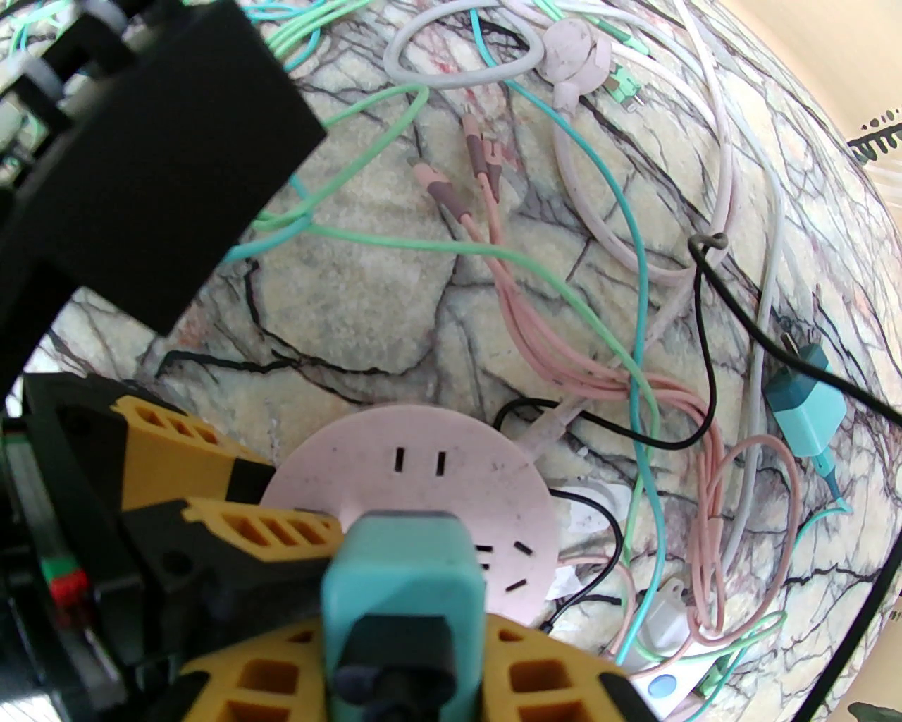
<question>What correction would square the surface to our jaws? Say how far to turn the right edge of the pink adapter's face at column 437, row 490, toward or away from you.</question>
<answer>turn it 3° toward me</answer>
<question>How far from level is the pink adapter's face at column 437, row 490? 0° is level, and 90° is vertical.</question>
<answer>3°</answer>
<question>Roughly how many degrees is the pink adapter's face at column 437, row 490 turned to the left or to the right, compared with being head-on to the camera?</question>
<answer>7° right</answer>
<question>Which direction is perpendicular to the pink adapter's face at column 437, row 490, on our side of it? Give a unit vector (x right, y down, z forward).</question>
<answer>(0.14, -0.02, -0.99)</answer>
